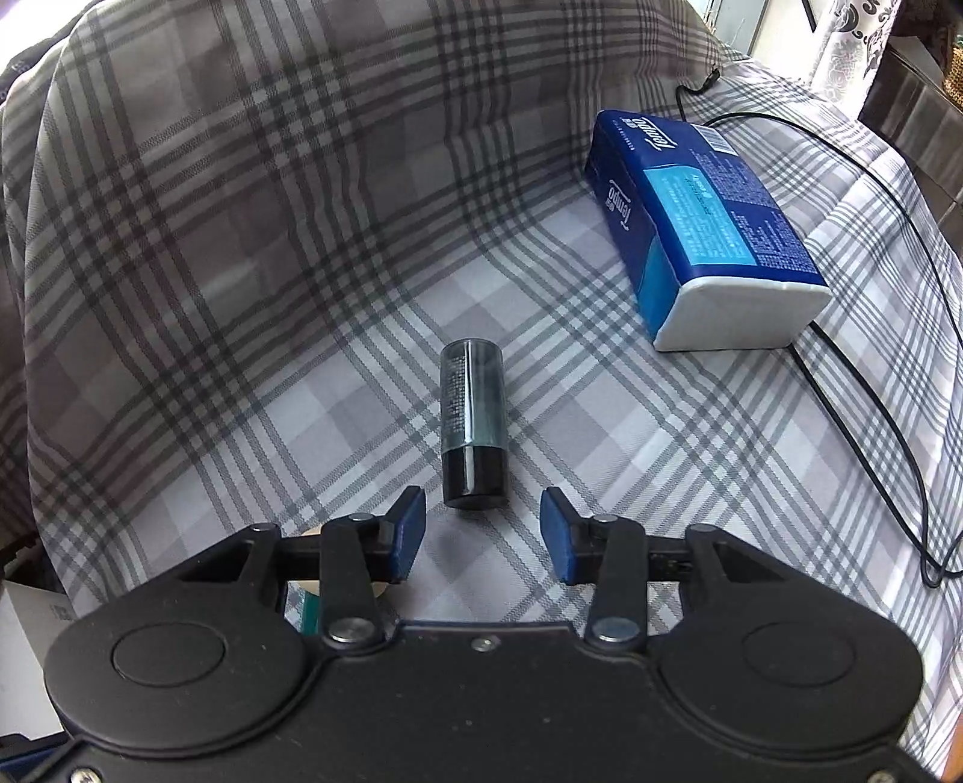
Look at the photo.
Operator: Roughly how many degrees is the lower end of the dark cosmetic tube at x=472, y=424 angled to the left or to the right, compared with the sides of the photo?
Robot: To the right by 2°.
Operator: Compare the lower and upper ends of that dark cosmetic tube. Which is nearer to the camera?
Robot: The lower end.
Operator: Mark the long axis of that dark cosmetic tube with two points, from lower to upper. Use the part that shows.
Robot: x=475, y=510 and x=470, y=338
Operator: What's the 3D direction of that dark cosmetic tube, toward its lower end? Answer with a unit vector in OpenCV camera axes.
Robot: x=0.03, y=0.90, z=-0.44
